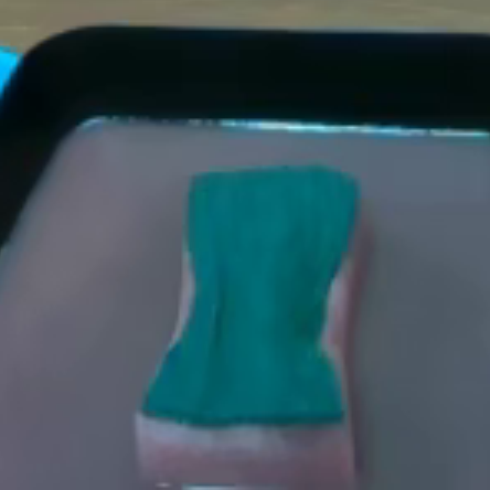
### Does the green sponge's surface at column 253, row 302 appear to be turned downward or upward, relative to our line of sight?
Up.

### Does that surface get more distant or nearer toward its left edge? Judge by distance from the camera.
More distant.

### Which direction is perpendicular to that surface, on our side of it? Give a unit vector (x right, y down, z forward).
(-0.11, -0.69, -0.71)

